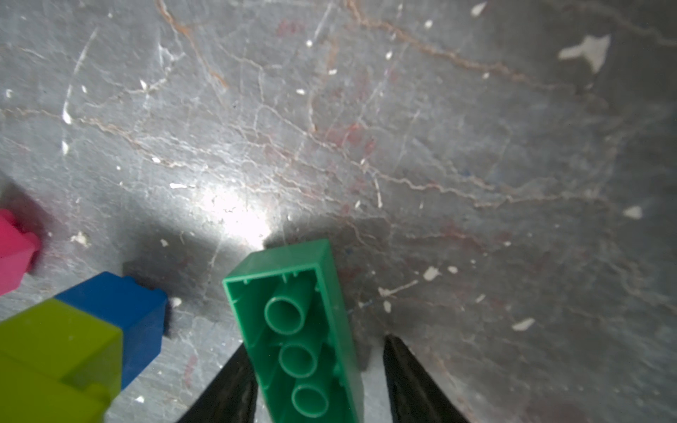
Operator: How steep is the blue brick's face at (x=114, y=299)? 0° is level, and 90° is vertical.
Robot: 89°
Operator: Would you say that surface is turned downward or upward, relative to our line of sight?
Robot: up
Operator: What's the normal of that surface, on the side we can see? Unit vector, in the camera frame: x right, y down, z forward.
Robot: x=0.35, y=-0.89, z=-0.28
